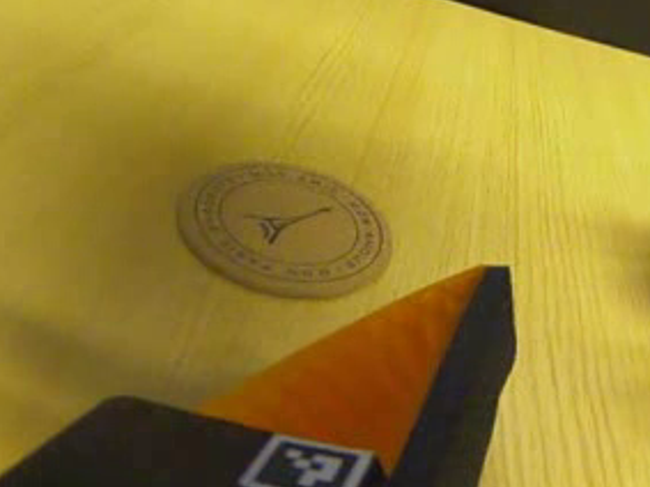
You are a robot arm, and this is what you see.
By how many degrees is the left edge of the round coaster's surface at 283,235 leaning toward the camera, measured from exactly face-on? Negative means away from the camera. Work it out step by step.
Normal (right, down, forward): x=0.18, y=-0.71, z=-0.68
Result: 13
